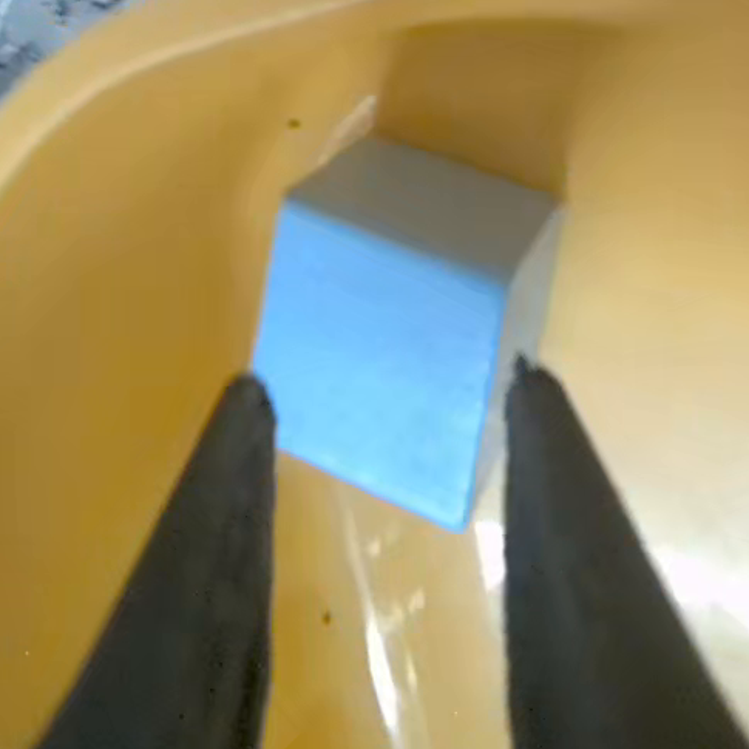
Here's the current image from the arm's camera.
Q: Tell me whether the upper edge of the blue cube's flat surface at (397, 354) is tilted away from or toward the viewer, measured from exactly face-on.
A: Toward the viewer
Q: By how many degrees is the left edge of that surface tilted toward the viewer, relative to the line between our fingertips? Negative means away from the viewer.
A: -18
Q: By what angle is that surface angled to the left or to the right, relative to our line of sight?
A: 20° to the left
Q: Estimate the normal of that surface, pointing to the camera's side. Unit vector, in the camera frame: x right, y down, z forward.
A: (-0.33, 0.43, -0.84)
